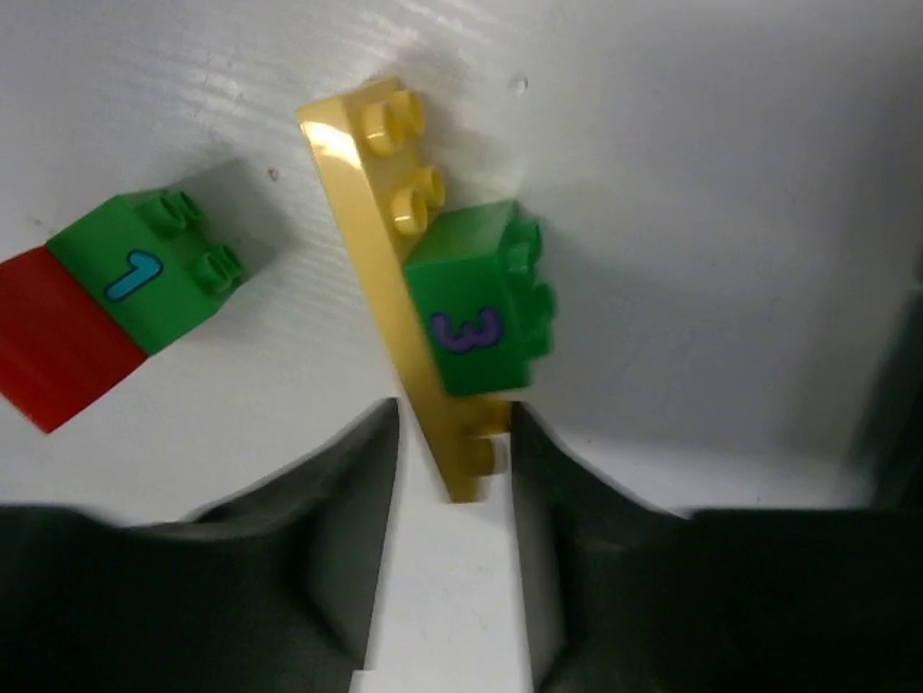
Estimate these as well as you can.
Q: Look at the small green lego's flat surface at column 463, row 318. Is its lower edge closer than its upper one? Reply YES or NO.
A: NO
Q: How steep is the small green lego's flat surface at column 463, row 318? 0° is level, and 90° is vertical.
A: 2 deg
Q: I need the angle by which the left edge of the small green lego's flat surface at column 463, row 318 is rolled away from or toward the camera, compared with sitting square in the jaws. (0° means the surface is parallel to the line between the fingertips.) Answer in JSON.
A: {"direction": "away", "degrees": 8}
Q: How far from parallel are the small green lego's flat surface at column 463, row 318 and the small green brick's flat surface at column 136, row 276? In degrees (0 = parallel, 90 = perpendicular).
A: 27 deg
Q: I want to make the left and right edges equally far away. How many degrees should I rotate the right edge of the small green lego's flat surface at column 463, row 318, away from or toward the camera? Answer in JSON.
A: {"turn": "away", "degrees": 11}
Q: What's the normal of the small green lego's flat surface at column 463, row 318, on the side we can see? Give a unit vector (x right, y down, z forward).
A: [-0.17, 0.52, -0.84]
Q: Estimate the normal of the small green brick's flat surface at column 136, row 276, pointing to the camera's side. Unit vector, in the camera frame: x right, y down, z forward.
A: [0.19, 0.24, -0.95]
